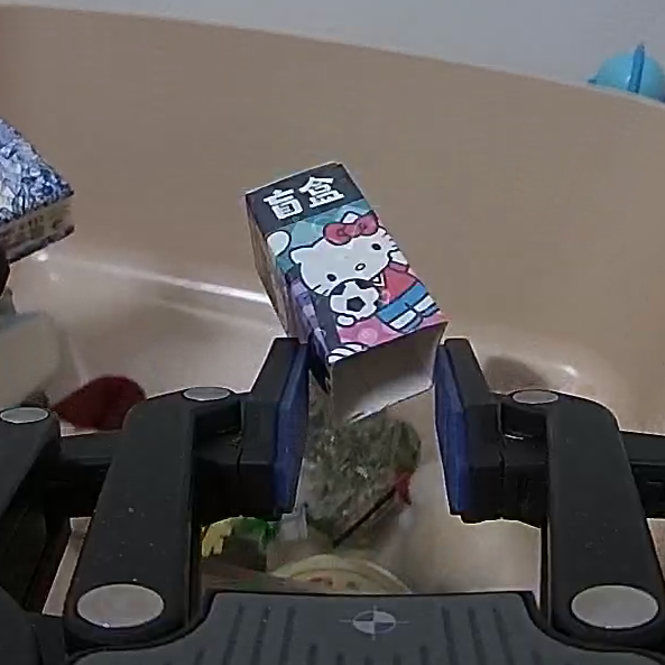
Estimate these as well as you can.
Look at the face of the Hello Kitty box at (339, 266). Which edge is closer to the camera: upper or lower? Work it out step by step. Normal (right, down, forward): x=-0.06, y=-0.59, z=-0.80
Result: the lower edge
